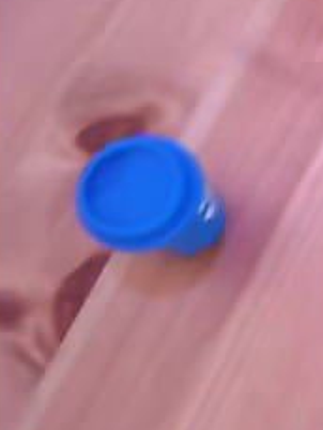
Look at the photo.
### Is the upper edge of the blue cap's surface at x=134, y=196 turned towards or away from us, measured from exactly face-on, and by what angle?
away by 17°

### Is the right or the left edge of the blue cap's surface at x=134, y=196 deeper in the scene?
left

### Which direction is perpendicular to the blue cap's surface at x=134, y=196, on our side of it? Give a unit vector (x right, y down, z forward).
(-0.38, -0.24, -0.89)

